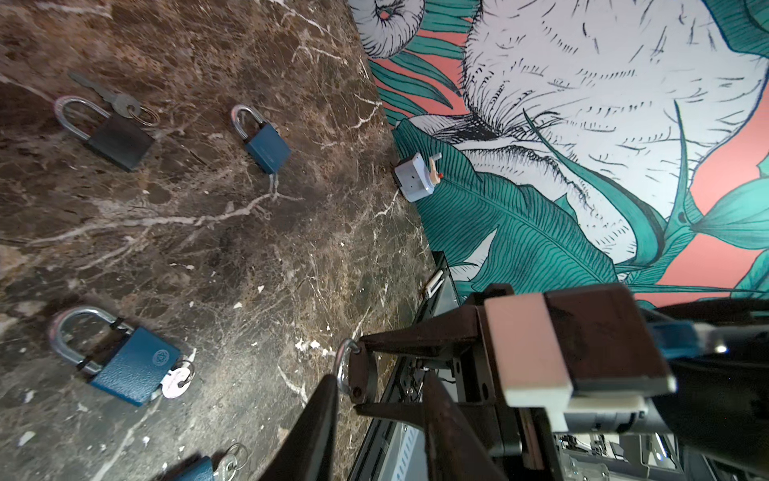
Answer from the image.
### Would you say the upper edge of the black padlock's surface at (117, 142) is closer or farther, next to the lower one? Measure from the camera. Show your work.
Normal (right, down, forward): x=0.83, y=-0.13, z=-0.54
Result: farther

